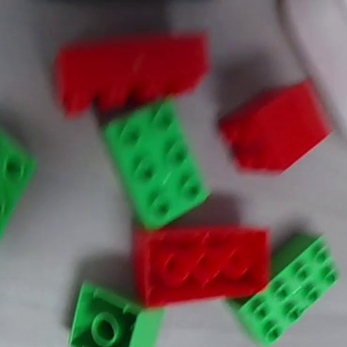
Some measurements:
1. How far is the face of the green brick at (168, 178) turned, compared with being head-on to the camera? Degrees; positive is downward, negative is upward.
2
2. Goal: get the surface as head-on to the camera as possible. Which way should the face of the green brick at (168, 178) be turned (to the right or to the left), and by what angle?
Turn it 22 deg left
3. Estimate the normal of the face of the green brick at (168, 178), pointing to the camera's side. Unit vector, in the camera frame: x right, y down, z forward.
(0.39, 0.02, -0.92)
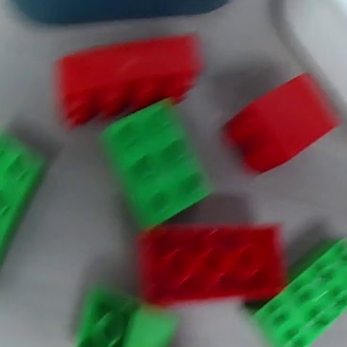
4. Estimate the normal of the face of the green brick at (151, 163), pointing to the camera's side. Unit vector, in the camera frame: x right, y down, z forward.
(0.20, -0.21, -0.96)
